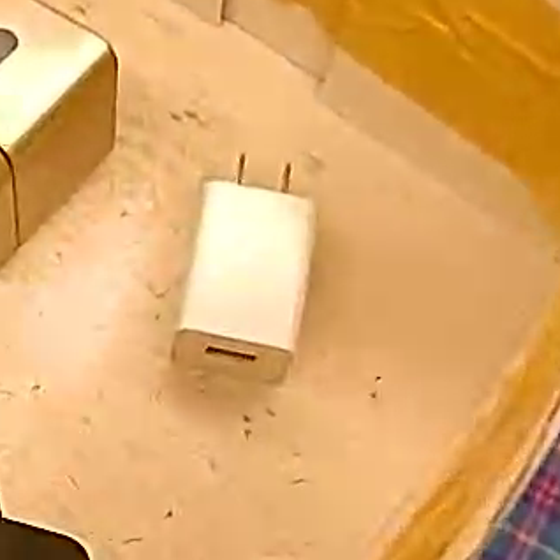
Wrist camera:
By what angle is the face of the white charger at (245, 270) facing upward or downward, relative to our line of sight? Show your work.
Normal (right, down, forward): (0.16, -0.45, -0.88)
Result: up by 27 degrees
